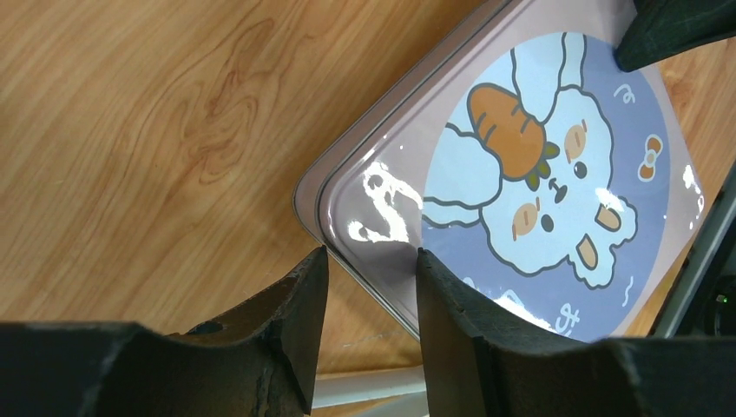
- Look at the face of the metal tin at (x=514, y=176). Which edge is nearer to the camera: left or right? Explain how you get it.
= Normal (right, down, forward): (0.38, 0.09, -0.92)
Result: The left edge
